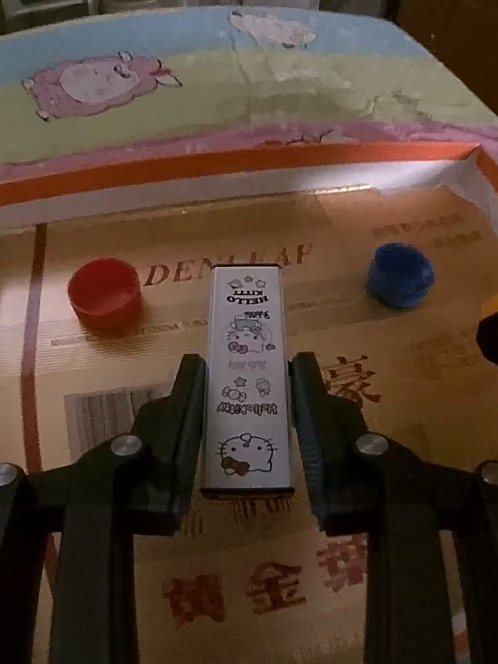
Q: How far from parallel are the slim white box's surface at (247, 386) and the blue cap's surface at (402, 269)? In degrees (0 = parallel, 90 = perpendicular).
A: 4°
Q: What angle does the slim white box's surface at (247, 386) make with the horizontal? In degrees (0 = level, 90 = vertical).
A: 4°
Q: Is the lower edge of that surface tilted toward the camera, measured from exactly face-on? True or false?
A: true
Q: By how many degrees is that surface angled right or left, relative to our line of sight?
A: right by 2°
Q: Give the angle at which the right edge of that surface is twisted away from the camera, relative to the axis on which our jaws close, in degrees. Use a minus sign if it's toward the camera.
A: 1
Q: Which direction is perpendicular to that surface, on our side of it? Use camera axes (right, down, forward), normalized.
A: x=0.03, y=-0.45, z=-0.89
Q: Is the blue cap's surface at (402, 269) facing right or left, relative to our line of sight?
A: right
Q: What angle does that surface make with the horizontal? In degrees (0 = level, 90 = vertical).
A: 3°
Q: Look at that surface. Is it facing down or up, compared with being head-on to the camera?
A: up
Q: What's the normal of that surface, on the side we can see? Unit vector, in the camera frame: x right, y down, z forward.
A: x=0.09, y=-0.43, z=-0.90
